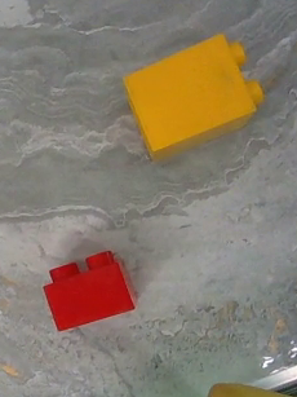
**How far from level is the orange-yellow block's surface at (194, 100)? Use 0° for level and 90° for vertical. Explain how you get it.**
Normal (right, down, forward): [0.00, -0.05, -1.00]
Up: [-0.01, -0.06, -1.00]
Result: 1°

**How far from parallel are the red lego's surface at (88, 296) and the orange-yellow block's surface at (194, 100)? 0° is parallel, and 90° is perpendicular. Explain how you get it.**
Normal (right, down, forward): [-0.03, -0.07, -1.00]
Other normal: [0.00, -0.05, -1.00]
Result: 2°

